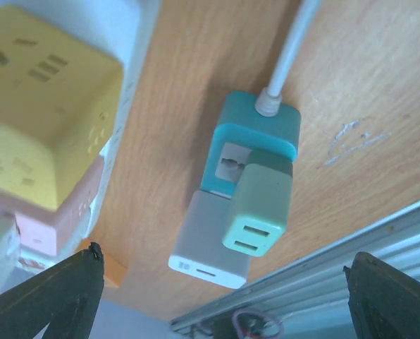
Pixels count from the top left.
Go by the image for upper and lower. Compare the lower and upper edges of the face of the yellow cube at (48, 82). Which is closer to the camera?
Lower
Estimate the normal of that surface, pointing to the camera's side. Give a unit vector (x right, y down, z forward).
[0.42, -0.46, -0.78]
